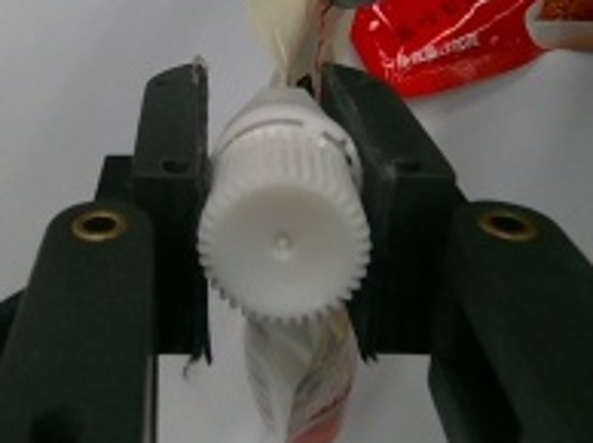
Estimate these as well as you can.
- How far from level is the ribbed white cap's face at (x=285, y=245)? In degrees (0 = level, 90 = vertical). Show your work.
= Normal (right, down, forward): (0.12, 0.36, -0.93)
Up: (0.03, -0.39, -0.92)
Result: 44°
